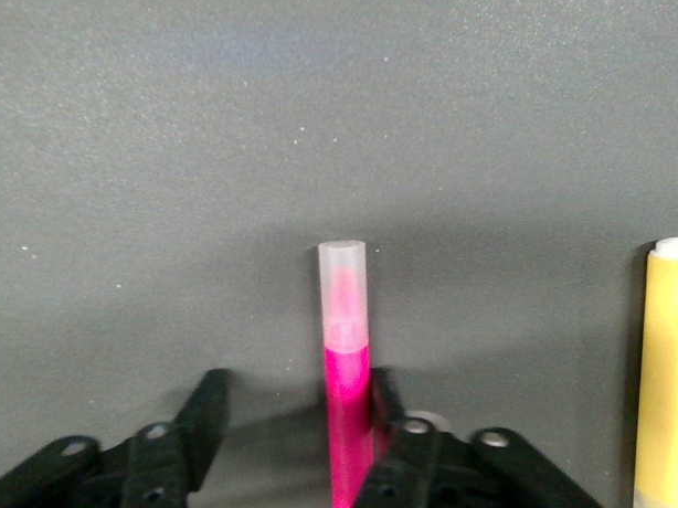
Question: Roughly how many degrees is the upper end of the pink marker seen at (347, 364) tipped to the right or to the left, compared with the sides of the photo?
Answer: 3 deg left

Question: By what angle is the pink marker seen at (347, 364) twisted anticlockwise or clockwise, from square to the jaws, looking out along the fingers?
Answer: 2 deg anticlockwise

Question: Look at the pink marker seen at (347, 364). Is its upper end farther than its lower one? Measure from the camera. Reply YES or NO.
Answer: NO

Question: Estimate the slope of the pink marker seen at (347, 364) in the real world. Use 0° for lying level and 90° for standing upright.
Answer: 2 deg

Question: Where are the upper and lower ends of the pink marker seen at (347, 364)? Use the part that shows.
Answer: (341, 241) and (354, 507)

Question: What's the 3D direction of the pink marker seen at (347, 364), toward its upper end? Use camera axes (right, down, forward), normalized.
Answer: [-0.05, -0.99, -0.16]

